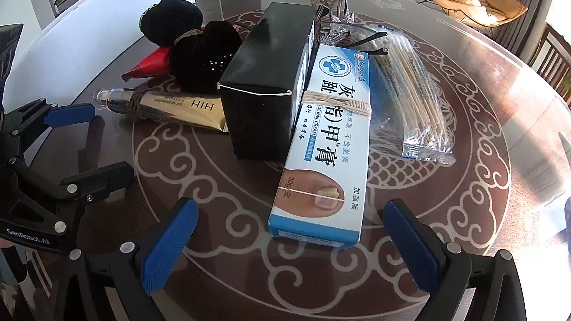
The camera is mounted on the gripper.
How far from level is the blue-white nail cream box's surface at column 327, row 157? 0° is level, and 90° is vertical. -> 4 deg.
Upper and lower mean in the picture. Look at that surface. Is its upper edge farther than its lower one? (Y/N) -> Y
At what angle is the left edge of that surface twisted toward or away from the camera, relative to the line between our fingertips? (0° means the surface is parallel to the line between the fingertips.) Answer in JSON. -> {"direction": "toward", "degrees": 1}
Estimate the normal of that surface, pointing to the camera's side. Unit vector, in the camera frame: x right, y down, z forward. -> [0.00, -0.44, -0.90]
